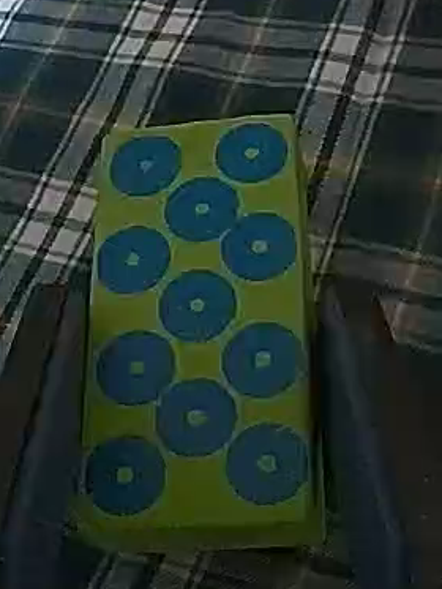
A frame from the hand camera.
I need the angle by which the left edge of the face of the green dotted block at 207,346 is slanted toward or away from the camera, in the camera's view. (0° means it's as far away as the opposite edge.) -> 11 deg away
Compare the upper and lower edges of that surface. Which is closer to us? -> Lower
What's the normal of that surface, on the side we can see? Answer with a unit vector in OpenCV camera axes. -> x=-0.16, y=-0.46, z=-0.87
